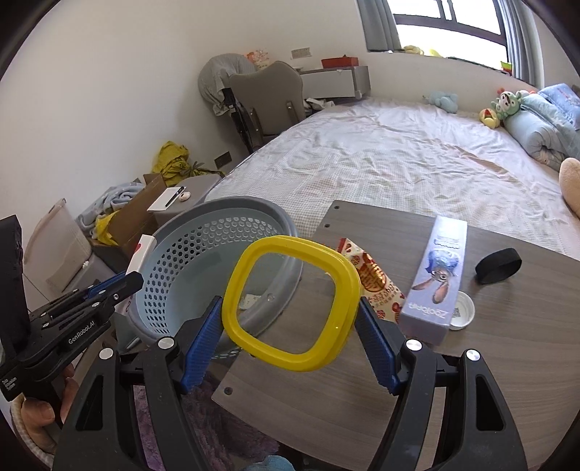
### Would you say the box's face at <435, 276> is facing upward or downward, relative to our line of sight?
up

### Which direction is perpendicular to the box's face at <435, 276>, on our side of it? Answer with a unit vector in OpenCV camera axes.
[-0.29, -0.80, -0.52]

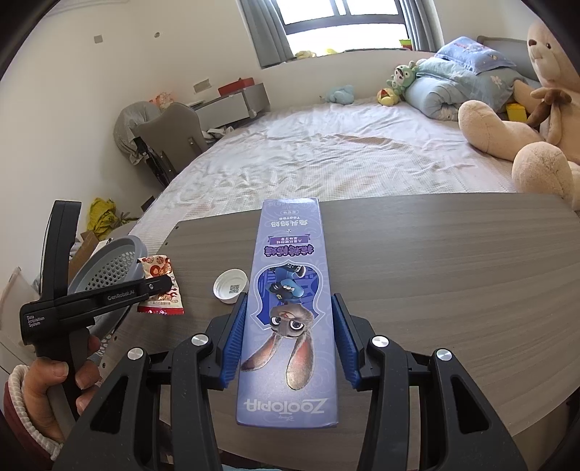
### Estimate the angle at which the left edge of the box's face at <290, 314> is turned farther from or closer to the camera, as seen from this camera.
6° farther

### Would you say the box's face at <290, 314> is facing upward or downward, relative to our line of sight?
up

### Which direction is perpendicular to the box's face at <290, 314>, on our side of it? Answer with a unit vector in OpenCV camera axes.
[-0.09, -0.70, -0.71]

